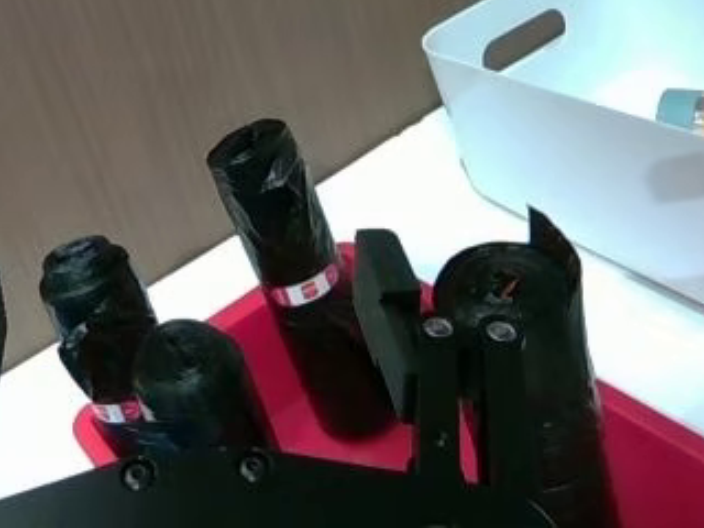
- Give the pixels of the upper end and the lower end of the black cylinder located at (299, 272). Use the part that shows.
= (242, 126) and (363, 436)
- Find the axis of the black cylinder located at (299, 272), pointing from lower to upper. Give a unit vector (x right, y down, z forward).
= [-0.29, -0.81, -0.50]
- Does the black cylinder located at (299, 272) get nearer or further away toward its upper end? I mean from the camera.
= nearer
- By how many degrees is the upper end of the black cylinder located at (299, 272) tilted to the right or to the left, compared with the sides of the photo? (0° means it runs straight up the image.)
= 21 degrees left
